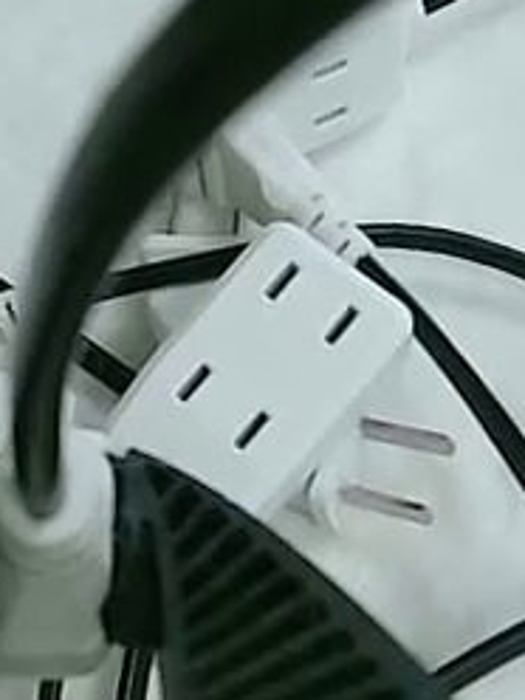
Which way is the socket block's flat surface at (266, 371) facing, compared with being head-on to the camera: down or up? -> up
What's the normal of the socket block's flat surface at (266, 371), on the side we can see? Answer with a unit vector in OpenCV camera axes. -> x=-0.06, y=-0.26, z=-0.96
